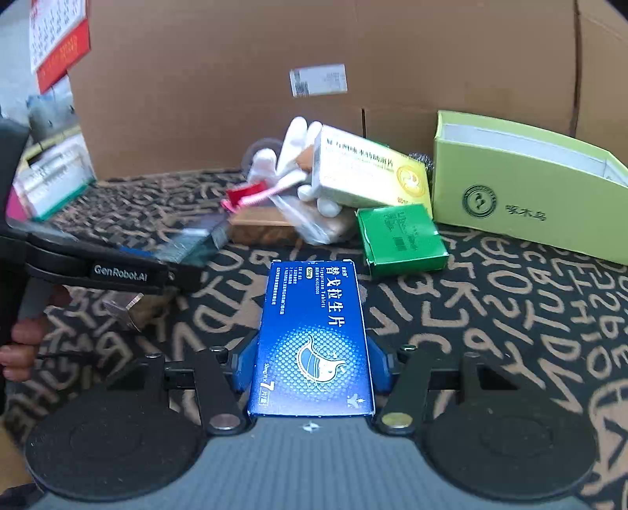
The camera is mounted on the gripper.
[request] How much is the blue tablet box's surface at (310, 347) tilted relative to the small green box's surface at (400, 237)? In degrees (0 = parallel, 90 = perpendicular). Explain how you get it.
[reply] Normal (right, down, forward): (-0.05, -0.81, -0.58)
Other normal: (-0.13, -0.60, -0.79)
Result: 18 deg
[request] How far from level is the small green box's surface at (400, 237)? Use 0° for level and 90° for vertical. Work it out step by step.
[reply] Normal (right, down, forward): (-0.13, -0.60, -0.79)
Up: (-0.08, -0.80, -0.60)
Result: 16 deg
